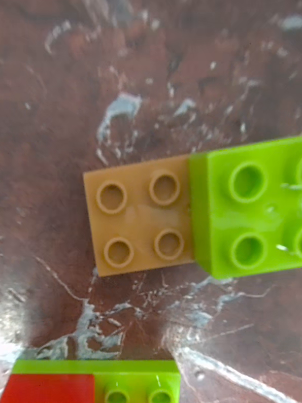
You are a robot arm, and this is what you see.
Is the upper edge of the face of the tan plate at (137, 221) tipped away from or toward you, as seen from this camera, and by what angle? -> 6 degrees toward me
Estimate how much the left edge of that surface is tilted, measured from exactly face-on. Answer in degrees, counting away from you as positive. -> -6
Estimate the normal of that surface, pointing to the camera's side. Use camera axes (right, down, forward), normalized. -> [0.14, 0.05, -0.99]
